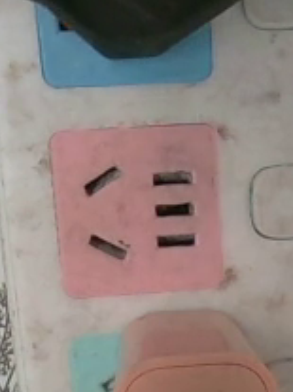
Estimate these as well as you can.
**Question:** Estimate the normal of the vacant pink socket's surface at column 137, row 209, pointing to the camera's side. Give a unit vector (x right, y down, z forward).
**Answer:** [0.04, 0.03, -1.00]

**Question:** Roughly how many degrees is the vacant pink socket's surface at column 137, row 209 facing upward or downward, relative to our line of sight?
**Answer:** 3 deg down.

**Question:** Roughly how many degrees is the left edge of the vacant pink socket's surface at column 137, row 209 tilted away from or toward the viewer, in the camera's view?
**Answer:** 1 deg toward.

